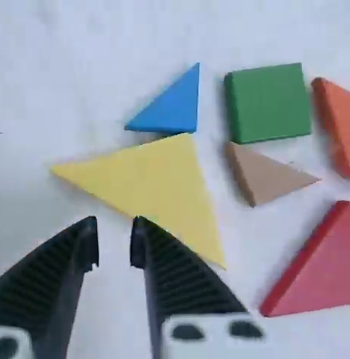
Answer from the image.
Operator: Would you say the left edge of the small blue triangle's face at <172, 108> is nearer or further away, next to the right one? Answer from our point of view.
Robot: Nearer
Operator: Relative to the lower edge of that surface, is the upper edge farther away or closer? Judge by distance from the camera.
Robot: Farther away
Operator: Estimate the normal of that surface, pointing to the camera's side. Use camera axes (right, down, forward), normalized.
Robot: (0.18, -0.08, -0.98)
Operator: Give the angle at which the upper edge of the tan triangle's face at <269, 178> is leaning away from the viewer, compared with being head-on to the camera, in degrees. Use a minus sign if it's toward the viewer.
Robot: 3
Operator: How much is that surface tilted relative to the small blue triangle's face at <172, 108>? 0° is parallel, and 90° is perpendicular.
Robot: 3 degrees
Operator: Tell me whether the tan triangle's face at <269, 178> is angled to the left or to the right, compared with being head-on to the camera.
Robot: Right
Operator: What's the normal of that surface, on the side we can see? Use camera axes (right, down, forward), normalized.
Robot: (0.20, -0.04, -0.98)
